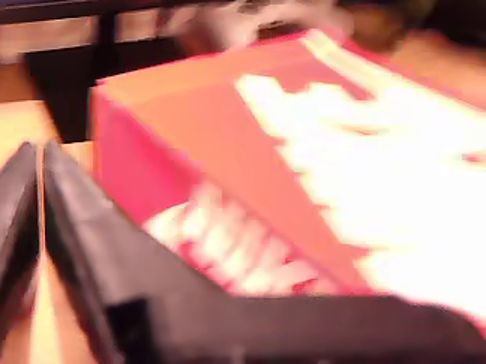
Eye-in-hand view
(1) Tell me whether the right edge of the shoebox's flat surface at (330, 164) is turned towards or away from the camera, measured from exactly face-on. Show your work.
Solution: Normal (right, down, forward): (0.14, -0.81, -0.57)
Result: Away.
